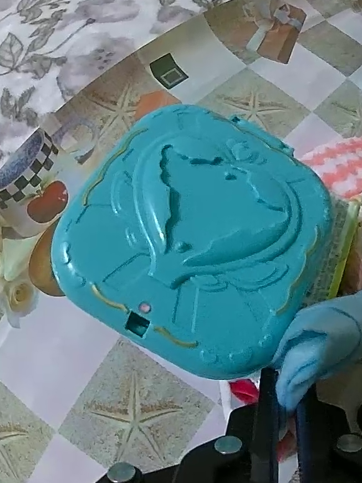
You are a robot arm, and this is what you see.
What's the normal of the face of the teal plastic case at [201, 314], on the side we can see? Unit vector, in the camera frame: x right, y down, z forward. (0.02, -0.26, -0.97)
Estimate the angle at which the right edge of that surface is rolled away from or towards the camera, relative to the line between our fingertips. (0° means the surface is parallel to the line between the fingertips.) Away from the camera by 17°
